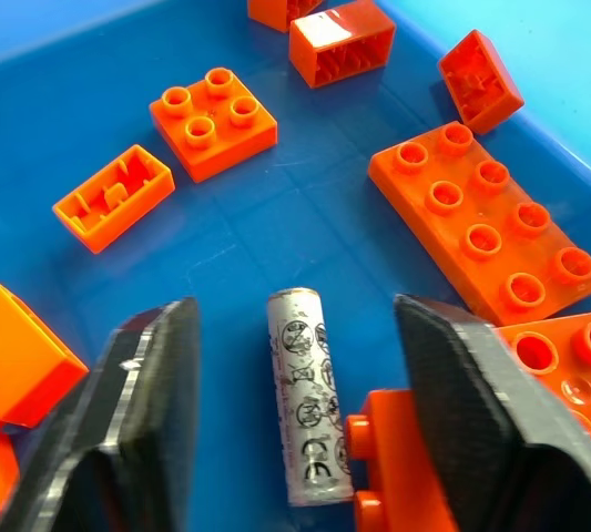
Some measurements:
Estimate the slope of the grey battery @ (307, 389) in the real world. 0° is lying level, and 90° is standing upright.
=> 1 deg
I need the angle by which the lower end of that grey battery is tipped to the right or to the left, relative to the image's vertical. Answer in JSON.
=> {"direction": "right", "degrees": 10}
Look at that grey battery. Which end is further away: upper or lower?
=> the upper end
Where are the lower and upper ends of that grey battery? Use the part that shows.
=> (326, 504) and (290, 288)
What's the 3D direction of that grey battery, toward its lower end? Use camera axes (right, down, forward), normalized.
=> x=0.16, y=0.87, z=-0.46
